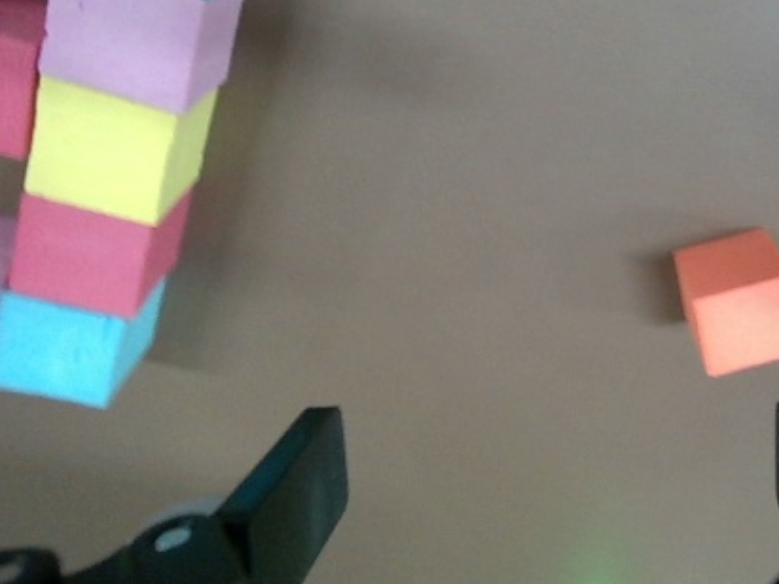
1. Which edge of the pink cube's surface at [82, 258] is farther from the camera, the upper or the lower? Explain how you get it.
Normal (right, down, forward): x=-0.10, y=0.54, z=-0.84
Result: Lower
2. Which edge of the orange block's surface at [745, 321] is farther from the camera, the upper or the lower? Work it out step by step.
Normal (right, down, forward): x=-0.15, y=0.53, z=-0.83
Result: Lower
